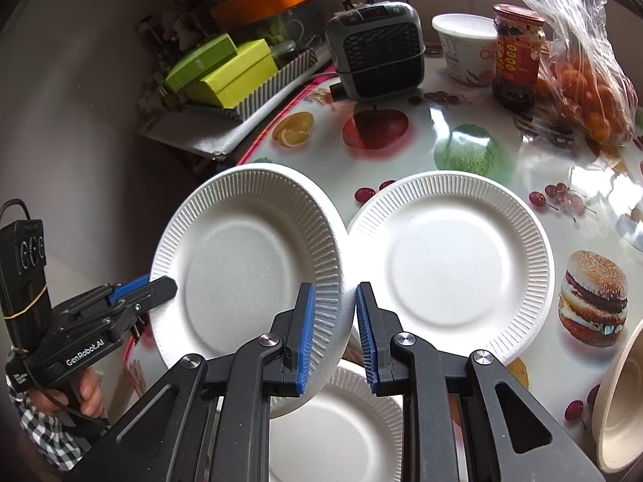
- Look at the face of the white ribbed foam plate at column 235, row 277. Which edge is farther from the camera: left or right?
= the left edge
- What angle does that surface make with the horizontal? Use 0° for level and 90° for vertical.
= 12 degrees
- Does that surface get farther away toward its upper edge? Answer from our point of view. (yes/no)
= yes
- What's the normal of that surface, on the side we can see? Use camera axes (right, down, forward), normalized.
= (-0.36, -0.27, -0.90)
